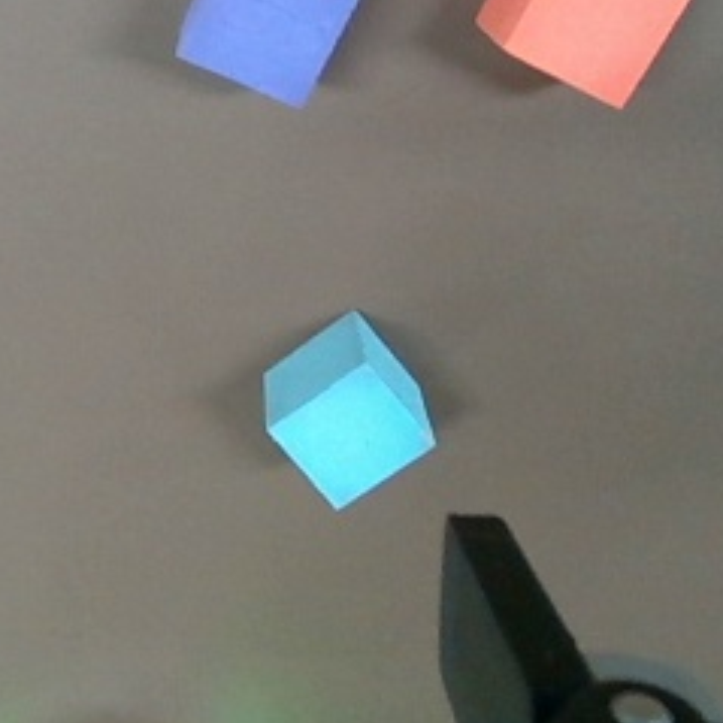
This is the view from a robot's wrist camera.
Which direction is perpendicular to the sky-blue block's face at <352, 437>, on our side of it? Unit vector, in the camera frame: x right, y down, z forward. x=0.10, y=0.44, z=-0.89
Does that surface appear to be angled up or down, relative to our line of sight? down
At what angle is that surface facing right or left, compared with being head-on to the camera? right by 6 degrees
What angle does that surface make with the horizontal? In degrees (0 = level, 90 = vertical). 2 degrees
